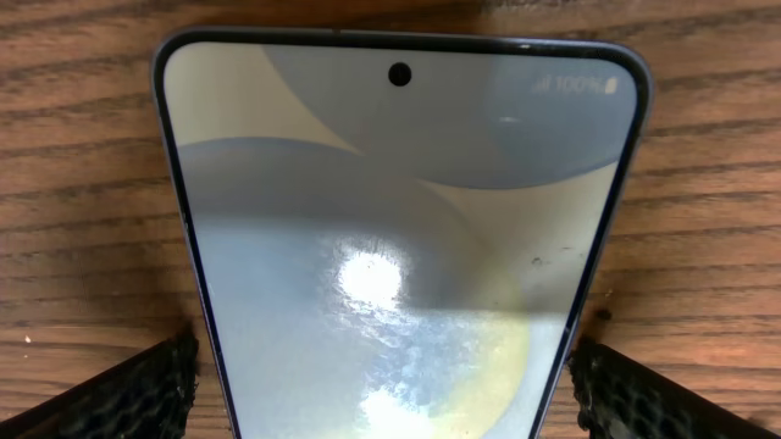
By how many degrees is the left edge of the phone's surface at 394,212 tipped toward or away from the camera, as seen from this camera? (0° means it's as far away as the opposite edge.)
Toward by 1°.

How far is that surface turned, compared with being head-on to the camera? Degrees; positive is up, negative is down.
-27

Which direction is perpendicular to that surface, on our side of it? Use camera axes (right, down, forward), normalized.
x=0.00, y=0.46, z=-0.89

